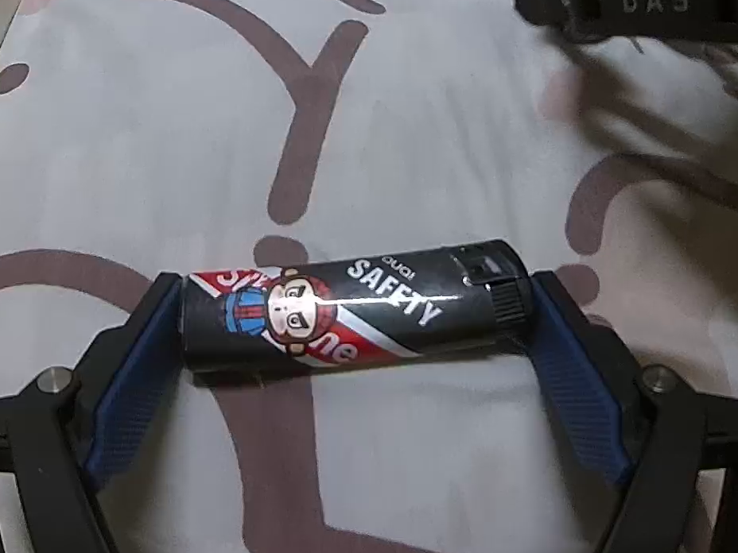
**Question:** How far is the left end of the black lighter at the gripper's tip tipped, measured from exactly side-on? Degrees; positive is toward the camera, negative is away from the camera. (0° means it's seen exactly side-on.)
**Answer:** 1

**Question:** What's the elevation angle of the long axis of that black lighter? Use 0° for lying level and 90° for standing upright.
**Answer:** 0 degrees.

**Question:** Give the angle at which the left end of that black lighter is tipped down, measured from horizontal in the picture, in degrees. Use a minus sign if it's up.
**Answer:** 7

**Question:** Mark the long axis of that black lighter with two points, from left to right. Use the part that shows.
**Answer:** 180,329 and 530,284

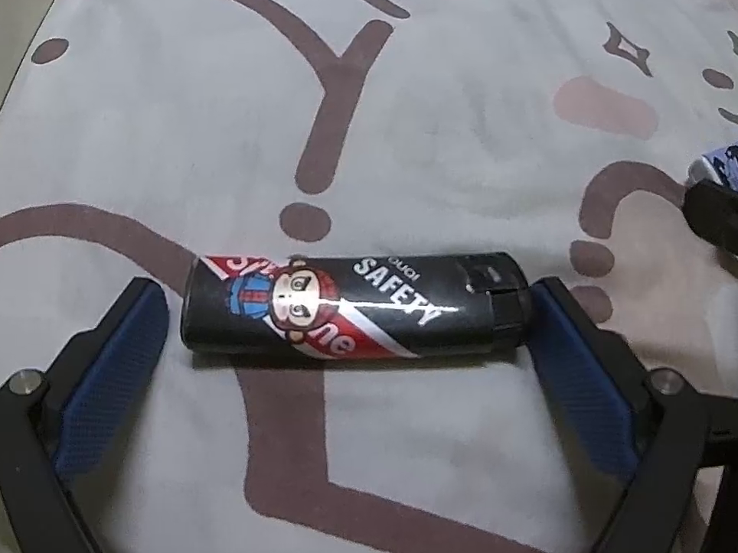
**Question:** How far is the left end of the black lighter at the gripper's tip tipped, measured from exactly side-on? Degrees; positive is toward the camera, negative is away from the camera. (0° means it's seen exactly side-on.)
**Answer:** 2

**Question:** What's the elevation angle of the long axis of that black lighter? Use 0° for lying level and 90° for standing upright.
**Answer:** 0 degrees.

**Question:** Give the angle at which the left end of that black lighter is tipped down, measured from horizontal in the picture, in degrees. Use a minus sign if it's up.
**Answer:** 1

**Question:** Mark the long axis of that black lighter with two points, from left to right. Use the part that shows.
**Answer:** 181,305 and 531,300

